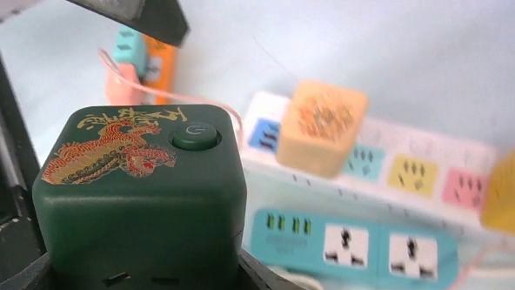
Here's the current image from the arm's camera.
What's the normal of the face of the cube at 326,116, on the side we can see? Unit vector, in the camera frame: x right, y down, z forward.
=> (0.01, -0.49, -0.87)
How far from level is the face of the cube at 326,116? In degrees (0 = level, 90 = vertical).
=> 2 degrees
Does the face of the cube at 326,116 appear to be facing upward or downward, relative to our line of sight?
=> upward
